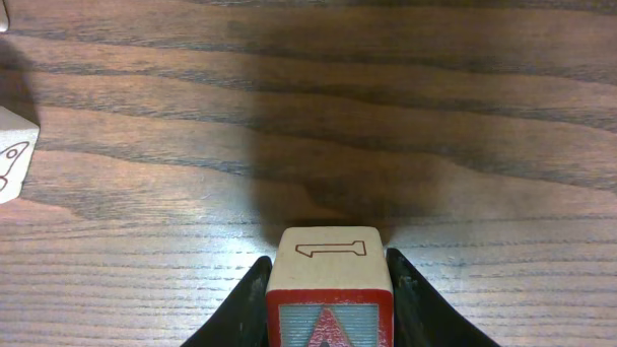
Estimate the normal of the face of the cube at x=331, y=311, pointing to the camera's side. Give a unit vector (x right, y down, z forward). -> x=-0.04, y=0.18, z=-0.98
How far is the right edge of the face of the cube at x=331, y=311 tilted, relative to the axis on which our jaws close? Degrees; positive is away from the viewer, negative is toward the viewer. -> 0
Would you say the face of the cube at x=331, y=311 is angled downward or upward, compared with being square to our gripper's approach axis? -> up
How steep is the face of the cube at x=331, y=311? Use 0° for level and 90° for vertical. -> 6°
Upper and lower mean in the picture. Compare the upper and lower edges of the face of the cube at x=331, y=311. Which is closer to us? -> upper
